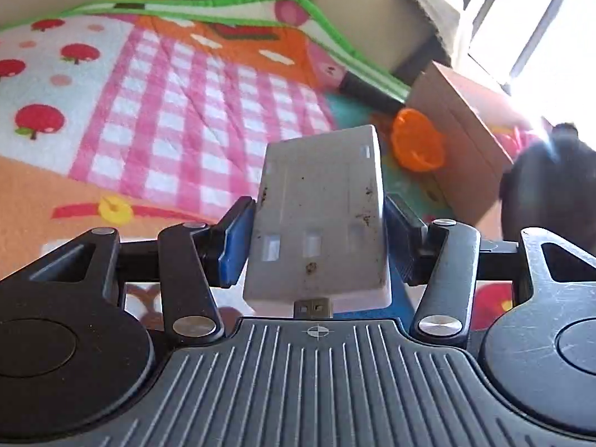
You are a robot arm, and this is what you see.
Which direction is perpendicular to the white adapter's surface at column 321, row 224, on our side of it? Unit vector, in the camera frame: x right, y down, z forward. x=-0.22, y=-0.55, z=-0.81
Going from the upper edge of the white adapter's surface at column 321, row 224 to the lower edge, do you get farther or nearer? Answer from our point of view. nearer
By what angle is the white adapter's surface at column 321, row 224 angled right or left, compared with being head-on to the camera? 12° left
